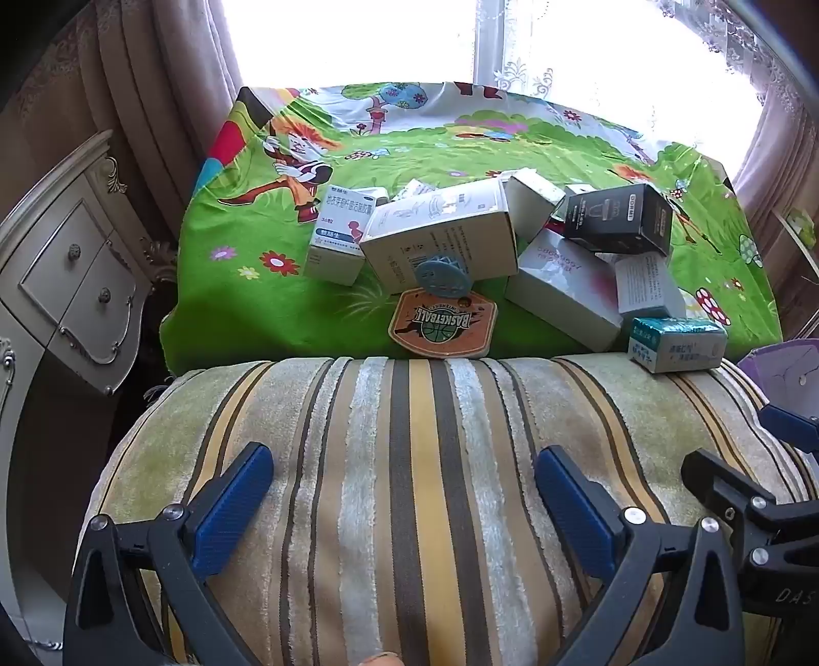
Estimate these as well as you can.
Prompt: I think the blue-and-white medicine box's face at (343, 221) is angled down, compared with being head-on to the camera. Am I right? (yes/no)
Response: No

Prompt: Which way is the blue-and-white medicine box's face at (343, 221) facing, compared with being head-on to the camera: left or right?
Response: Right

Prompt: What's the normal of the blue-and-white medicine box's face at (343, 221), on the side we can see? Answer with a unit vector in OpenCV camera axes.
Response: [0.39, -0.38, -0.84]

